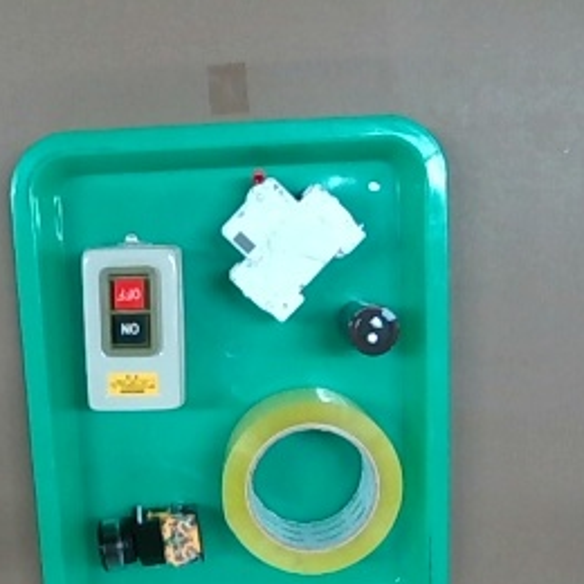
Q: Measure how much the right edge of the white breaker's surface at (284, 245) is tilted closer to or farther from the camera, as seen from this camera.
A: 4° farther from the camera
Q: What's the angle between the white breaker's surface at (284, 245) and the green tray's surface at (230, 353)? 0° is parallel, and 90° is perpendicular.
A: 1°
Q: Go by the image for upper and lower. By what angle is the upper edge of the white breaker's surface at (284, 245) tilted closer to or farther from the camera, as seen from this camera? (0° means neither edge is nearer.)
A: 0°
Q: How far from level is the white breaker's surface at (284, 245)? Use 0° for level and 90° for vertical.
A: 0°
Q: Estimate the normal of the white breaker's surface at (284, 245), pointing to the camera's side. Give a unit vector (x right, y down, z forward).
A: [0.08, 0.06, -0.99]
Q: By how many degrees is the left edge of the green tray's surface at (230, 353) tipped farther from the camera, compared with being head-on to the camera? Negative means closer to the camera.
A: -1
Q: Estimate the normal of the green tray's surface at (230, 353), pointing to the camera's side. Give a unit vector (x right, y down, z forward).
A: [0.08, 0.07, -0.99]
